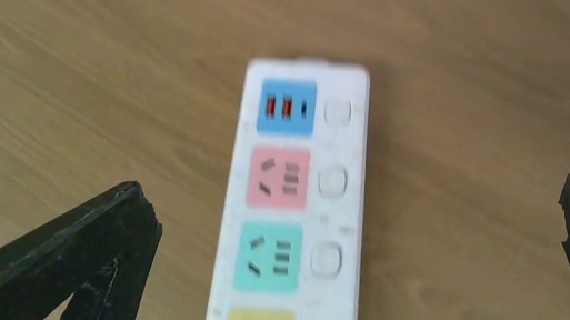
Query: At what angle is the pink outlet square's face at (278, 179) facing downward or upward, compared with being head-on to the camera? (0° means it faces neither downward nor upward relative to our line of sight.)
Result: Upward by 8°
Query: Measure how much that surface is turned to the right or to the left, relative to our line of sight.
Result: To the left by 7°
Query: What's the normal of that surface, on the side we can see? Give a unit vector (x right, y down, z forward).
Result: [-0.11, -0.18, -0.98]
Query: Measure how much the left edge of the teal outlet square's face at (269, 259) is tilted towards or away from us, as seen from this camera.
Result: Away from us by 8°
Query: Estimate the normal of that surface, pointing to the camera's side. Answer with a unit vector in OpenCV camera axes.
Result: [-0.10, -0.19, -0.98]
